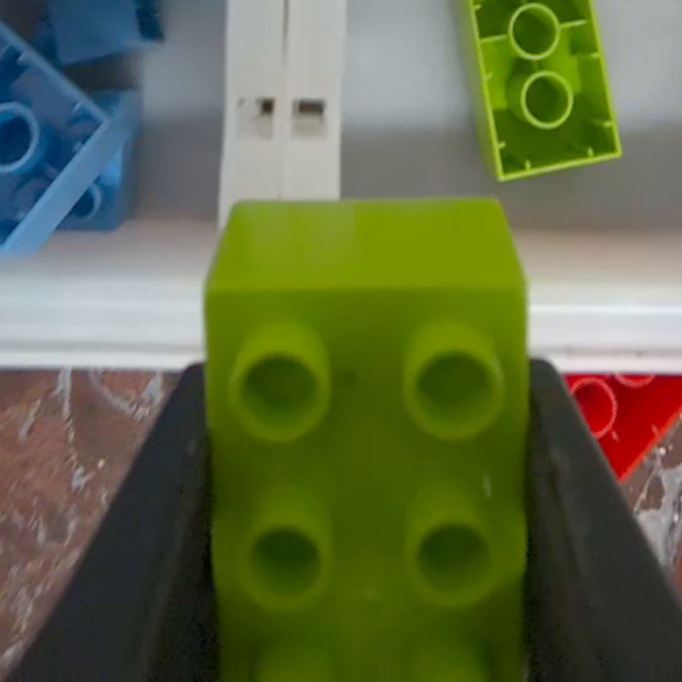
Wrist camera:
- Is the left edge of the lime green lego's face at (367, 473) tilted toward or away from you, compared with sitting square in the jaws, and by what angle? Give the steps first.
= Normal (right, down, forward): (-0.01, 0.48, -0.87)
Line between the fingertips: (1.00, 0.00, -0.02)
Result: 0°
